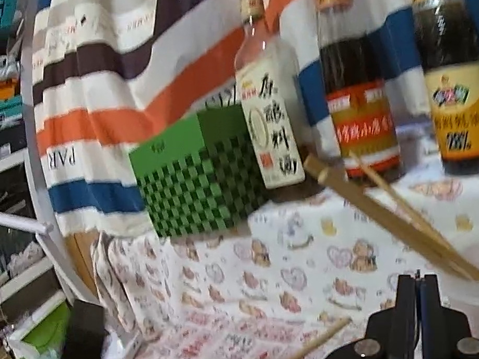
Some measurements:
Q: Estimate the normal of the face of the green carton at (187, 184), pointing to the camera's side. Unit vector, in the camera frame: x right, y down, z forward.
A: (-0.60, 0.33, -0.73)
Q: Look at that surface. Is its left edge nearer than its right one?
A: No.
